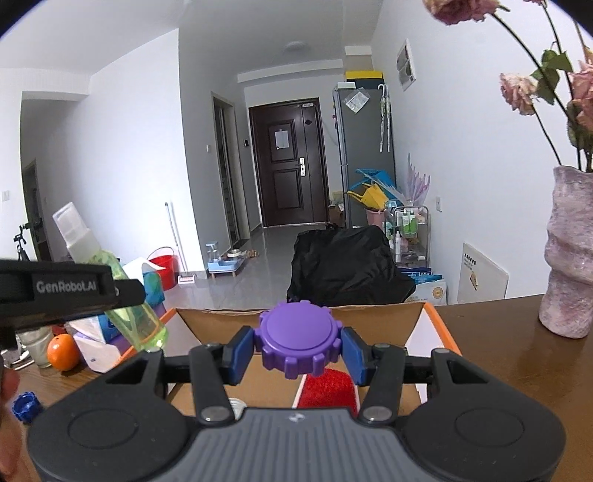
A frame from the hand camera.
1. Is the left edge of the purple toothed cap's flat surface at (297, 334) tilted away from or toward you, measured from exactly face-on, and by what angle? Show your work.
Normal (right, down, forward): x=-0.01, y=-0.82, z=-0.58
Result: 1 degree away
